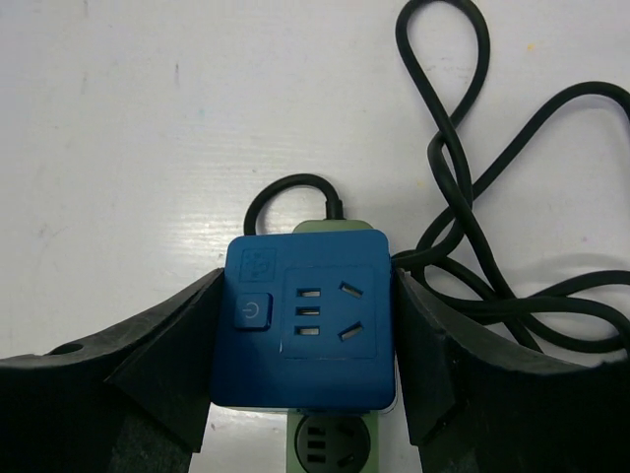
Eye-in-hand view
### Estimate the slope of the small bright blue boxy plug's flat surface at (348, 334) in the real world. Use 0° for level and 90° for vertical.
17°

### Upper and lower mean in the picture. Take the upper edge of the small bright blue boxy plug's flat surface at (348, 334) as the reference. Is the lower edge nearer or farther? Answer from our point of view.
nearer

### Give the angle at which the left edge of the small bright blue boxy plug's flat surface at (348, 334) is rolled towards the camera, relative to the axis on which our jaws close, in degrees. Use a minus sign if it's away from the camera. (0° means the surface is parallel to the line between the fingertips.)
-7

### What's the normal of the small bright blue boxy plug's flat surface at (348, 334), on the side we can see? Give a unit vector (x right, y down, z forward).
x=-0.16, y=-0.39, z=-0.91

